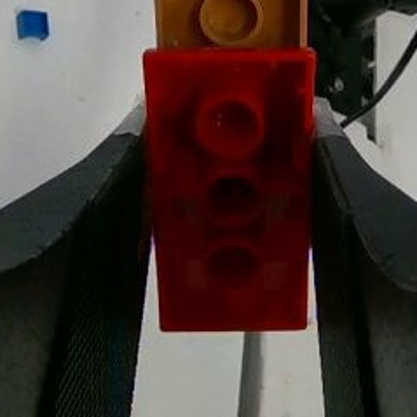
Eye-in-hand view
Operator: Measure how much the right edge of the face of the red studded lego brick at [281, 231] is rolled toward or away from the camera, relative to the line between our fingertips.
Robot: 2° away from the camera
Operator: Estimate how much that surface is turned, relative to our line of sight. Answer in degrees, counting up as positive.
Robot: -33
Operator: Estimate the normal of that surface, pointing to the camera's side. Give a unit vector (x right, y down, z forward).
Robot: (-0.05, 0.52, -0.85)
